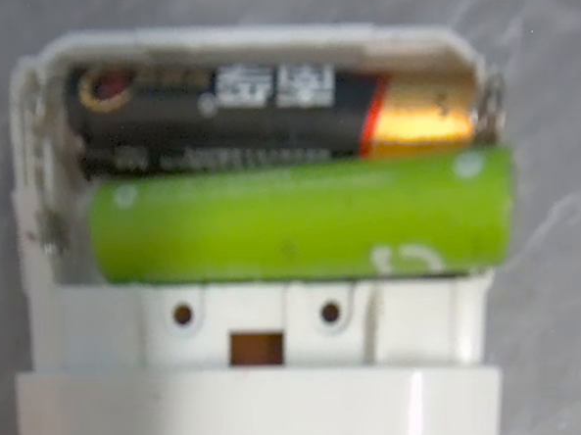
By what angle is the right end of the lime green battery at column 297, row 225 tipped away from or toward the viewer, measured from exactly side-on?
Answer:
3° toward.
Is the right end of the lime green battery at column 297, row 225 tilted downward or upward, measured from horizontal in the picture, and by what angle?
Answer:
3° up.
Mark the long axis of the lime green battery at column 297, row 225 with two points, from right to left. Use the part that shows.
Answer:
column 511, row 212 and column 91, row 237
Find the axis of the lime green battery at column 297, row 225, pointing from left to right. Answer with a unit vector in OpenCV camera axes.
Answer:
[1.00, -0.05, -0.06]
